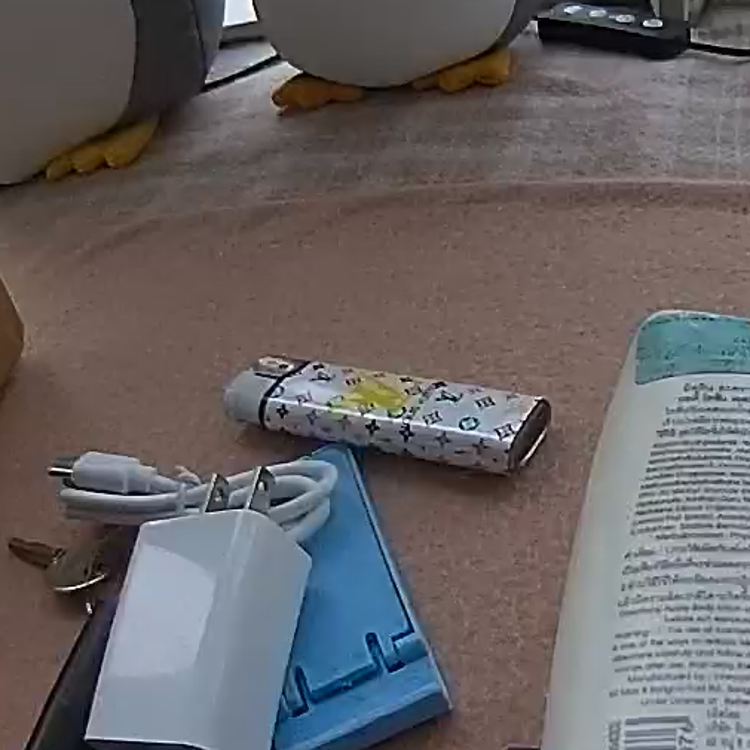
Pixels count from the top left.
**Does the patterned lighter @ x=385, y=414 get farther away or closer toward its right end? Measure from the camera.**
Closer.

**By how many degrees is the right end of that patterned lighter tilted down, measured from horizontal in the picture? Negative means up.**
11

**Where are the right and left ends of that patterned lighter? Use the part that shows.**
x=547, y=445 and x=225, y=384

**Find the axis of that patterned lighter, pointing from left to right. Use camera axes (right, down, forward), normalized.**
x=0.83, y=0.15, z=-0.53

